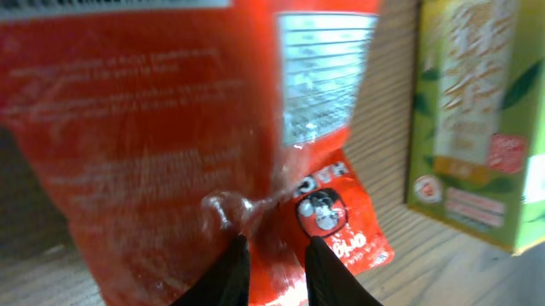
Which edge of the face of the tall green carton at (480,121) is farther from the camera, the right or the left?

The left edge.

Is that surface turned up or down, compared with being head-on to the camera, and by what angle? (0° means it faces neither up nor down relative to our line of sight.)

3° down.

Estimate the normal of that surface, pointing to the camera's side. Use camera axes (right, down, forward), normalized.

[-0.92, 0.11, -0.37]

